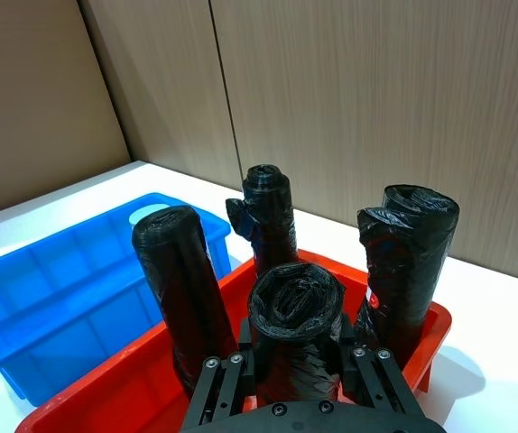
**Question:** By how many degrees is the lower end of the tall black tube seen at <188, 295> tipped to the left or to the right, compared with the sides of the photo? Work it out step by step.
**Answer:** Ends: lower <216, 386>; upper <162, 209>
Result: 17° to the right

